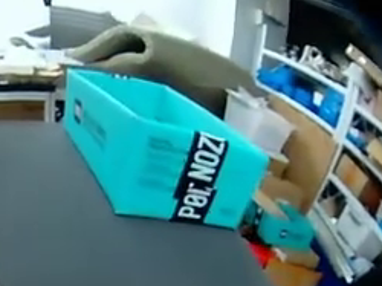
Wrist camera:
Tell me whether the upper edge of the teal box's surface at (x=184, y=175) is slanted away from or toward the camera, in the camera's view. Toward.
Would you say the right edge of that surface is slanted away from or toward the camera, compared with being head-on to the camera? Away.
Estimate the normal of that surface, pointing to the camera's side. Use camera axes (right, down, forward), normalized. (0.46, 0.41, -0.79)
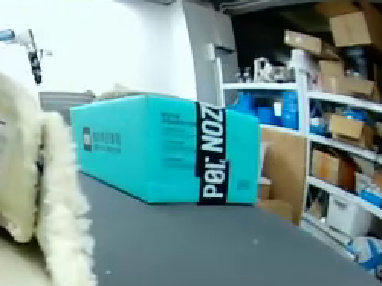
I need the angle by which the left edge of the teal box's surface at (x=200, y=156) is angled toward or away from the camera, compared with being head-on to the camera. 38 degrees toward.
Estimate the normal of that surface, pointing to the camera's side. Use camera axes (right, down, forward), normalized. (0.59, 0.08, -0.80)
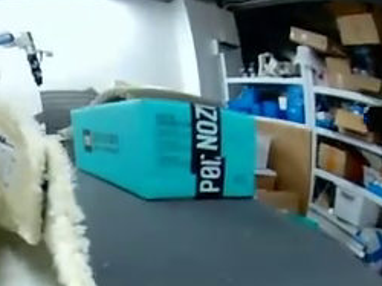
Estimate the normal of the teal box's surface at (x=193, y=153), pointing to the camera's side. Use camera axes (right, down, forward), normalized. (0.58, 0.08, -0.81)
